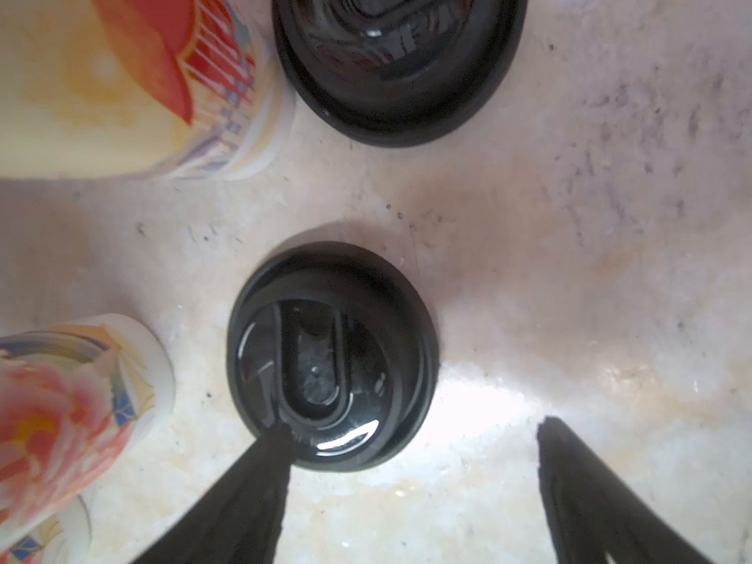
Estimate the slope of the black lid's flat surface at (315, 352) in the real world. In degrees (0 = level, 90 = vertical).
6°
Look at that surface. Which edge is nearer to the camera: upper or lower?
Upper
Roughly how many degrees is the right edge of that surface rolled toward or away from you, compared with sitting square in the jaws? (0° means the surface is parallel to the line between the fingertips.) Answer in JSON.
{"direction": "toward", "degrees": 11}
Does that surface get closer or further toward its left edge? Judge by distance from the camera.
Further
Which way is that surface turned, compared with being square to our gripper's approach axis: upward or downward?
Up
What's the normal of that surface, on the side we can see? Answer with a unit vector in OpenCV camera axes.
x=-0.29, y=0.10, z=-0.95
